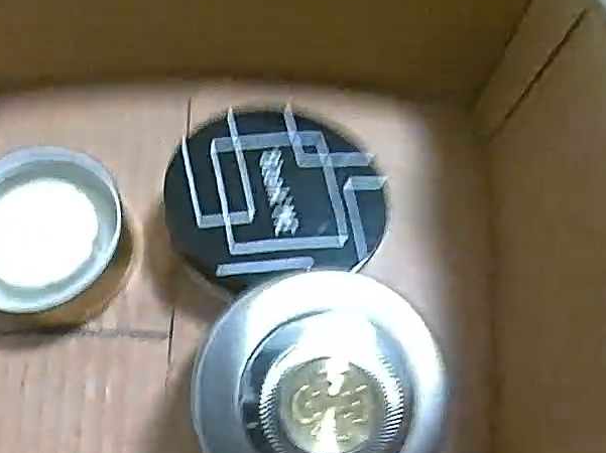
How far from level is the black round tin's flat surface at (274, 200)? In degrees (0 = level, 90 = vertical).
3°

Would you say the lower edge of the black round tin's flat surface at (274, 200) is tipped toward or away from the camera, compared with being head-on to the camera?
toward

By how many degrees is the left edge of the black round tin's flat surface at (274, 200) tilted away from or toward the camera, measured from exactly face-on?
3° toward

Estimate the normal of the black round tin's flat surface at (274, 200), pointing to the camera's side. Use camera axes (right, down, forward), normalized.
(0.08, -0.47, -0.88)

